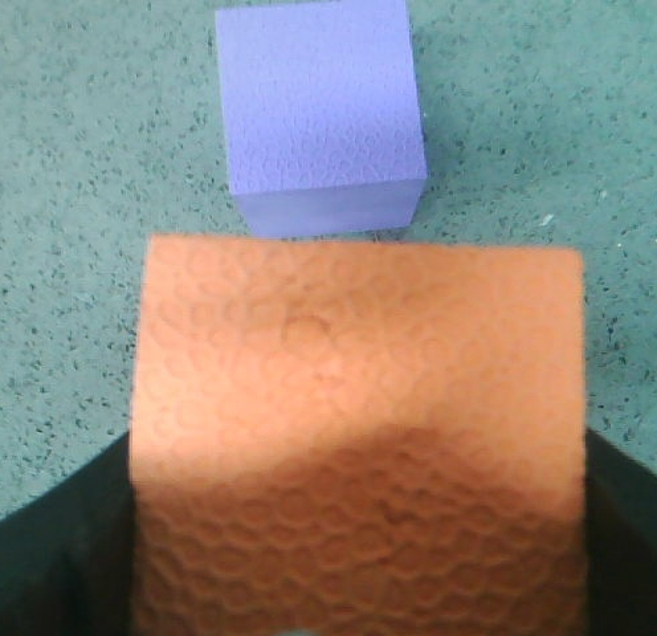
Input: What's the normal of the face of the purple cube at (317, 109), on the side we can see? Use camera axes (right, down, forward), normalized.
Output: [-0.05, -0.12, -0.99]
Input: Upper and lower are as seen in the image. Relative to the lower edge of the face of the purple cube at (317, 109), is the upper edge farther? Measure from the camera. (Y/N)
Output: Y
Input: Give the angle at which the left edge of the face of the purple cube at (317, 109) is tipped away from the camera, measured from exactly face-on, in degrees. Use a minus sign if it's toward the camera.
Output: 4
